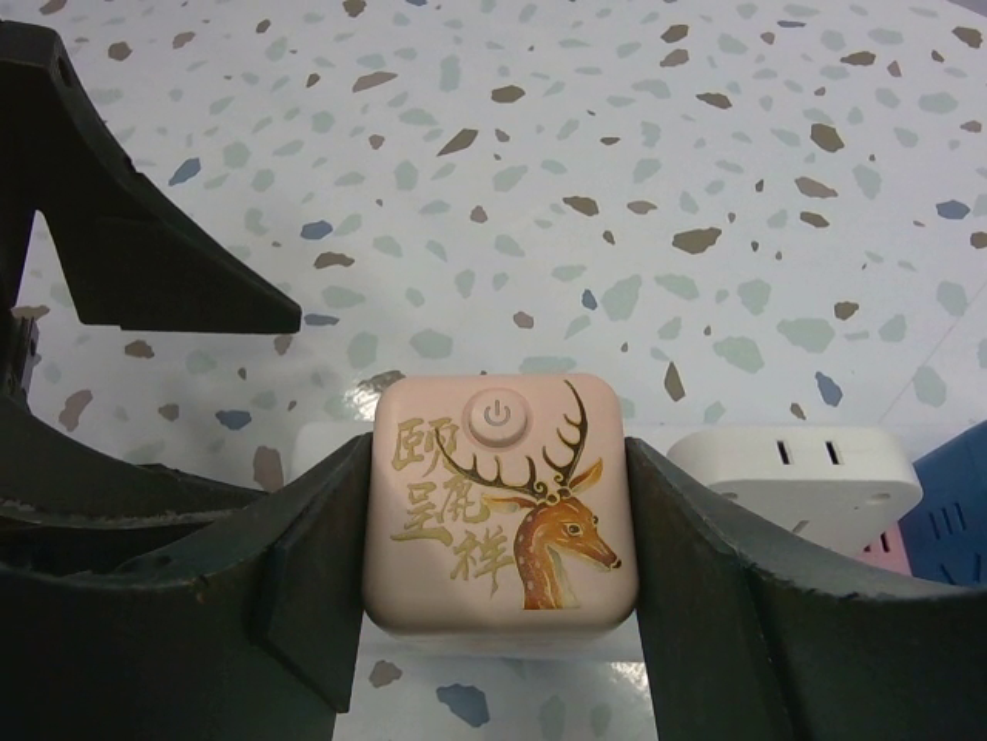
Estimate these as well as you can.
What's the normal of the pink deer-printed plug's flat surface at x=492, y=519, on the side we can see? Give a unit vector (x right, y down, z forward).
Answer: (-0.03, -0.47, -0.88)
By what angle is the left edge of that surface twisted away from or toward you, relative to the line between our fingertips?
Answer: 0 degrees
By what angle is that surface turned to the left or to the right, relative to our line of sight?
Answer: To the left by 2 degrees
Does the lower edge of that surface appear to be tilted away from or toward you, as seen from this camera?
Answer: Toward me
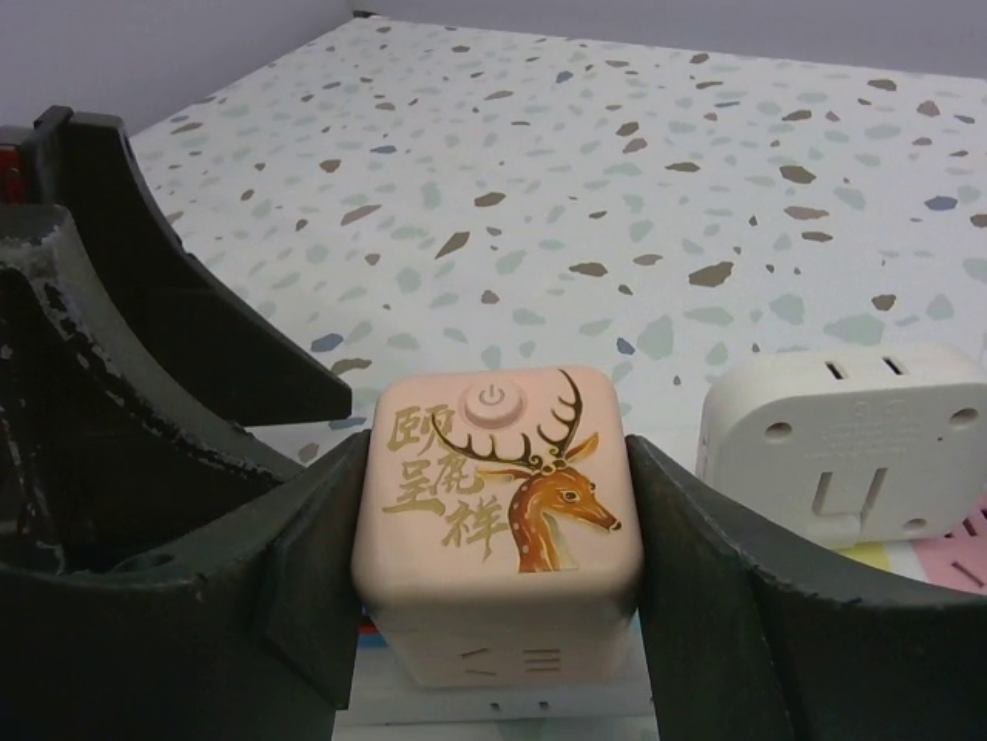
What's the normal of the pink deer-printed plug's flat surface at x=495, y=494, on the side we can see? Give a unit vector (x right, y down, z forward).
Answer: (-0.06, -0.61, -0.79)
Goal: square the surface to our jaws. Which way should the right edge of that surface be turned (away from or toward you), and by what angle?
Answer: Turn it away from me by 2 degrees
